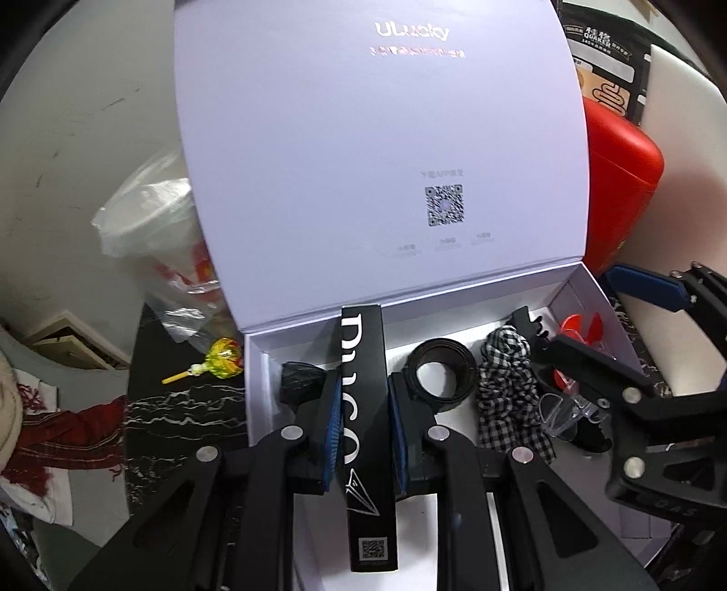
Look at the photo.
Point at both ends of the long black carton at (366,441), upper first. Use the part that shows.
(359,305) and (373,572)
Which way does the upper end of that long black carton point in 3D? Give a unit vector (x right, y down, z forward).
[-0.05, -0.86, 0.51]
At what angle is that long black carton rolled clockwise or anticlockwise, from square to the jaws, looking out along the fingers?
4° anticlockwise
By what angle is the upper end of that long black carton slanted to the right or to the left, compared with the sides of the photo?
3° left
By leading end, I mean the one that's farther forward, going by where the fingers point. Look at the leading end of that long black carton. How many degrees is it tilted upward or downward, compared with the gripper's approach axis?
47° up
